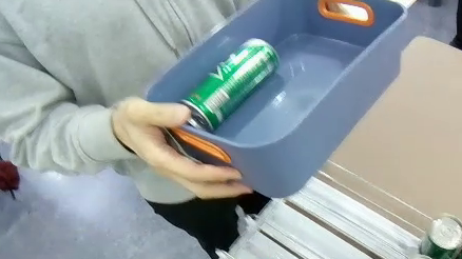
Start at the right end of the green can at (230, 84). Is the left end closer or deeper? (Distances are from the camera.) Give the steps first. Ends: left (191, 124); right (271, 46)
Axis, right to left (right, down, forward): (-0.64, 0.69, -0.33)
Result: Closer
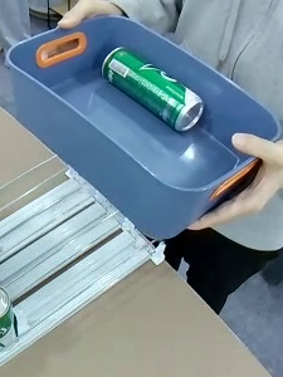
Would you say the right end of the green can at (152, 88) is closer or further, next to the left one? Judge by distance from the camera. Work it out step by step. Ends: right (197, 121); left (106, 57)
Axis, left to right (right, down, forward): (0.70, 0.63, -0.34)
Result: Closer
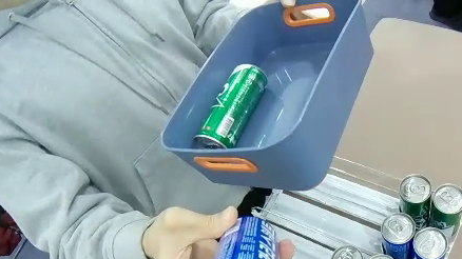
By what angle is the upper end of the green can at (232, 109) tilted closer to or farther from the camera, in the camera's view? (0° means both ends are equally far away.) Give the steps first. Ends: upper (258, 67); lower (207, 152)
Axis, lower to upper (right, down, forward): (0.42, -0.78, 0.46)
Result: Farther from the camera by 30°
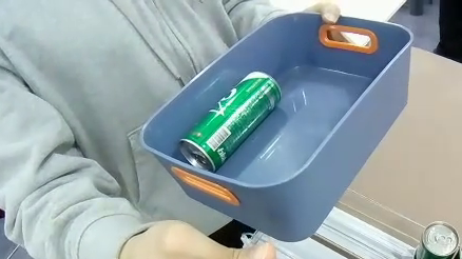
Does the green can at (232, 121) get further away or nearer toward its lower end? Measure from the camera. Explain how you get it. Ends: lower (192, 164); upper (273, 78)
Axis, upper to lower (right, down, forward): (-0.60, 0.66, -0.46)
Result: Nearer
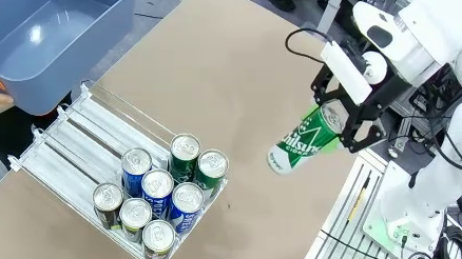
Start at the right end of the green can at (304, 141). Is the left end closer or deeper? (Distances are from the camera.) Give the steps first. Ends: left (271, 168); right (337, 114)
Axis, right to left (right, down, forward): (-0.57, 0.57, 0.59)
Result: Deeper
